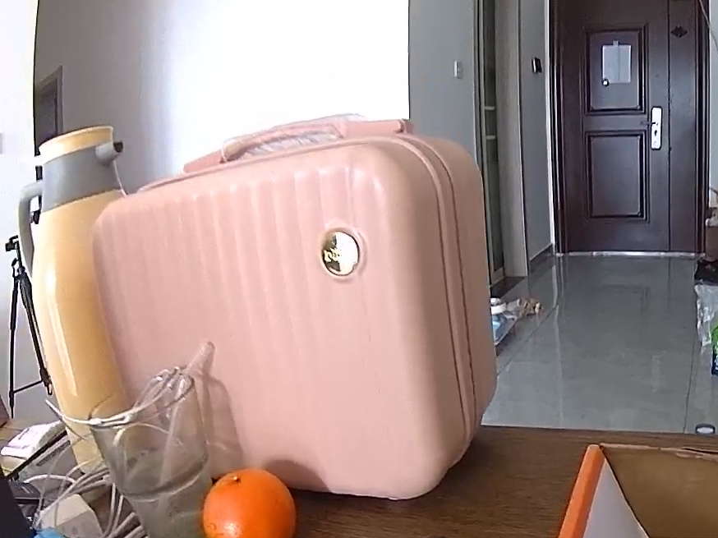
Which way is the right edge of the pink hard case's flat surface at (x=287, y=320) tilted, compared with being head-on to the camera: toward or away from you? toward
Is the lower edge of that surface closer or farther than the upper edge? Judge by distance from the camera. farther
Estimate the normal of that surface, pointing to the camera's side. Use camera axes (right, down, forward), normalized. [-0.46, 0.24, -0.86]
